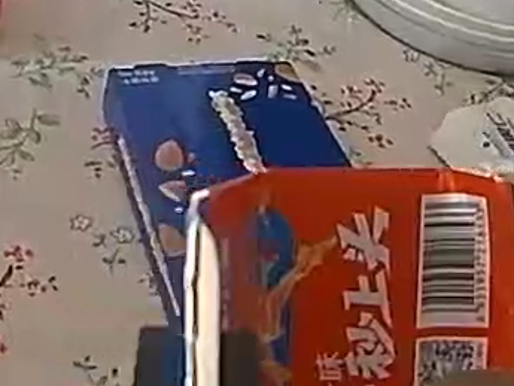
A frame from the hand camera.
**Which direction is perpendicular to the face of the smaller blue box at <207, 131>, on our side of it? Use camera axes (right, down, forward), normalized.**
(0.20, -0.68, -0.70)

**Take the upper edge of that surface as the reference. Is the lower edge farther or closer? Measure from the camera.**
closer

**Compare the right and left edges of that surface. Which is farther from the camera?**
right

